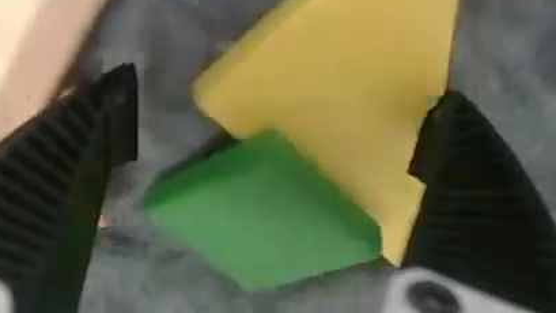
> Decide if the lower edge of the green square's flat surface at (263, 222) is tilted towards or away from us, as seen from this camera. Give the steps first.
Normal (right, down, forward): (0.00, 0.71, -0.71)
Result: away from us
